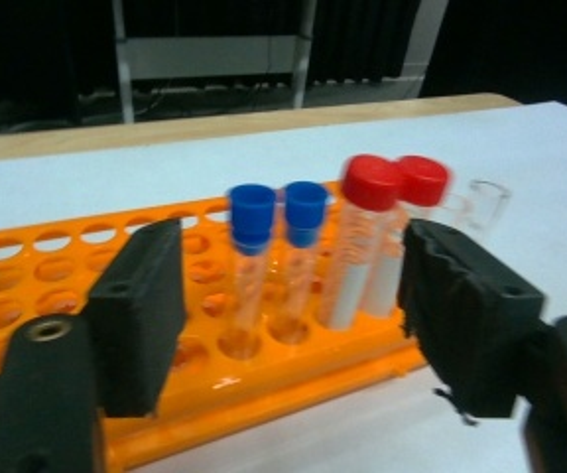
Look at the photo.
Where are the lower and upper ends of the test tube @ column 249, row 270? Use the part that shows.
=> column 242, row 358 and column 255, row 184
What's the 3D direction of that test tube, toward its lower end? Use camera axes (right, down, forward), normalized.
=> x=-0.11, y=0.74, z=0.67
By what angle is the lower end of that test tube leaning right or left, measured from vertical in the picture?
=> 4 deg left
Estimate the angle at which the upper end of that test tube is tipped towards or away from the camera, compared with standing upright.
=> 5 deg towards the camera
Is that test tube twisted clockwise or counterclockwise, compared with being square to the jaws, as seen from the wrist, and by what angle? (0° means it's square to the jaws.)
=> 4 deg clockwise
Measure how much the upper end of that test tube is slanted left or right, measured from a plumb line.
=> 1 deg left
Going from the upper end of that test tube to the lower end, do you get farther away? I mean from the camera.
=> yes
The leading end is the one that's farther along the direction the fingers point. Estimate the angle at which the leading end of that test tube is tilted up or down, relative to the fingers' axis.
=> 65 deg down
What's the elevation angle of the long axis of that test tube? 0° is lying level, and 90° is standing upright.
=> 85 deg
